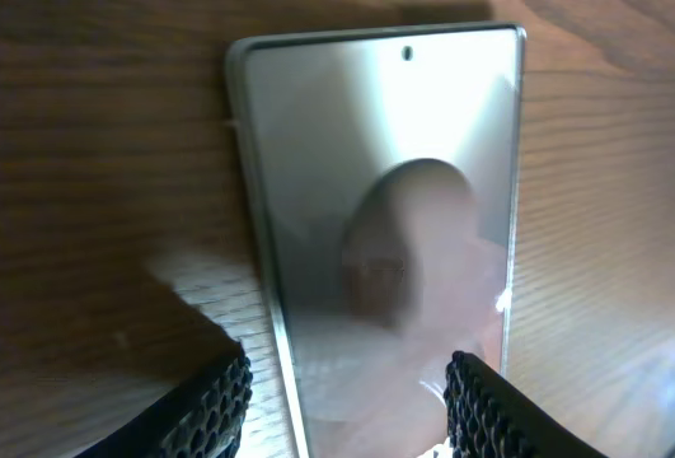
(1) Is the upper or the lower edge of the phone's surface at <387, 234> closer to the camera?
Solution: the upper edge
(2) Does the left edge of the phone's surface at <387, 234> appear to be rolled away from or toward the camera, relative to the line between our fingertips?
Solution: toward the camera
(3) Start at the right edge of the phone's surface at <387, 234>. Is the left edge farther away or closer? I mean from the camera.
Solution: closer
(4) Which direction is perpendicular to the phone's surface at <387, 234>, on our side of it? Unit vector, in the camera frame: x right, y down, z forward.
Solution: (0.53, 0.28, -0.80)
